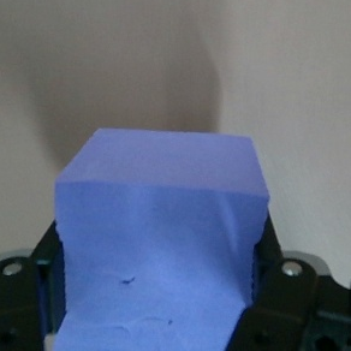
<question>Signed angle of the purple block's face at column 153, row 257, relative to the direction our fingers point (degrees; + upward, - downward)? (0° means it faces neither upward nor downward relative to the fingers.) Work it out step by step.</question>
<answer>Normal (right, down, forward): (-0.06, 0.39, -0.92)
Fingers: (0.04, -0.31, 0.95)
Result: -5</answer>
